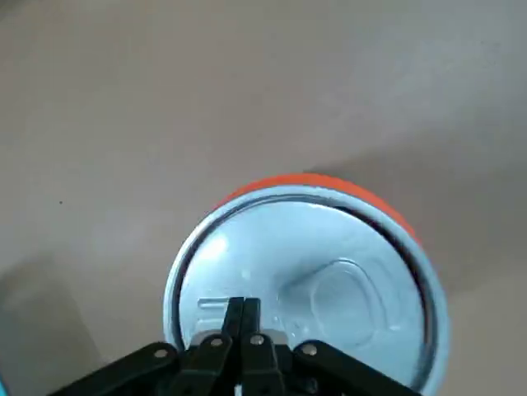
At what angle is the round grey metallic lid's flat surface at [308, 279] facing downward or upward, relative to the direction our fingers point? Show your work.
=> Normal (right, down, forward): (-0.17, 0.05, -0.98)
Fingers: (0.01, -0.11, 0.99)
Result: 4 degrees up
